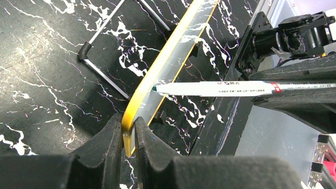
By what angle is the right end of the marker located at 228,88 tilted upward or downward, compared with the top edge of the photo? Upward by 1°.
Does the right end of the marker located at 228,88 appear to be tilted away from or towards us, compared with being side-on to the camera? Away from us.
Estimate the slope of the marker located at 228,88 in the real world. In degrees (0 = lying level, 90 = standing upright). 31°.
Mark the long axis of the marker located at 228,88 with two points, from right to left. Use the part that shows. 335,86 and 152,90
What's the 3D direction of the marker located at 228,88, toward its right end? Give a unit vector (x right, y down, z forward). x=0.98, y=-0.02, z=0.17
